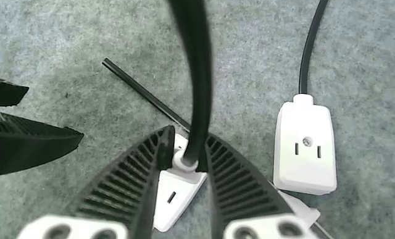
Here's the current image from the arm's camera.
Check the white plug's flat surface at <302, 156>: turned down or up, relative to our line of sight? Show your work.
Normal (right, down, forward): x=-0.11, y=-0.36, z=-0.93
Result: Up
